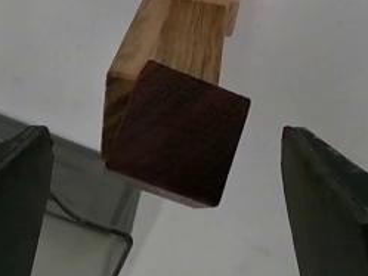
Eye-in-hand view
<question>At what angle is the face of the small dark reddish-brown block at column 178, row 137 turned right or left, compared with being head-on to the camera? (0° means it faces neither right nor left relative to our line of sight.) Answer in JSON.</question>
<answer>{"direction": "left", "degrees": 4}</answer>
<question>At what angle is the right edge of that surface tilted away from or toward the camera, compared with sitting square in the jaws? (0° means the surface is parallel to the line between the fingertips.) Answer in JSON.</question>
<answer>{"direction": "toward", "degrees": 3}</answer>
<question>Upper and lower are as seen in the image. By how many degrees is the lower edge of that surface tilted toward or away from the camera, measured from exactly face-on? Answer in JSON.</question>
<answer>{"direction": "toward", "degrees": 5}</answer>
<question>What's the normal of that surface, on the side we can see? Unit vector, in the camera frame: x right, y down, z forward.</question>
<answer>x=-0.06, y=-0.08, z=-0.99</answer>
